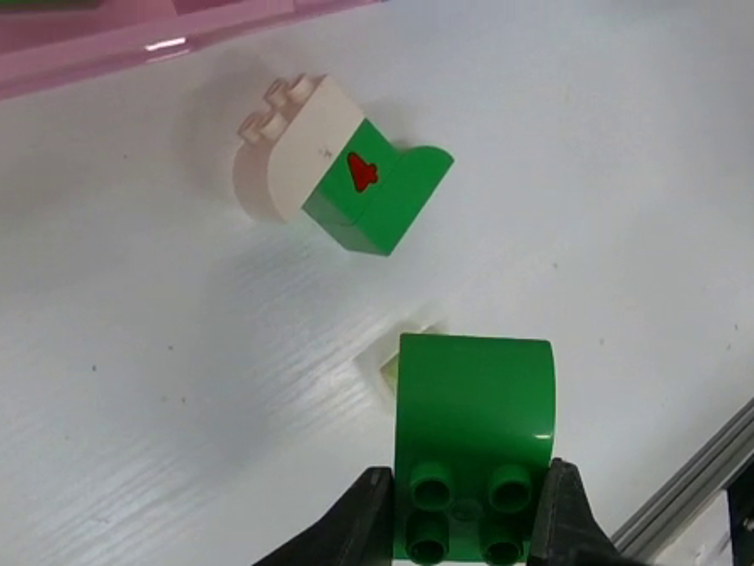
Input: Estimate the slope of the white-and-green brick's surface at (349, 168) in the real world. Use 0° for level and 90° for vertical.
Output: 0 degrees.
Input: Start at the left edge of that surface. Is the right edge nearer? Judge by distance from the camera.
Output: No.
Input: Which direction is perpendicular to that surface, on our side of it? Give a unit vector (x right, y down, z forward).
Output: x=0.51, y=0.11, z=-0.85
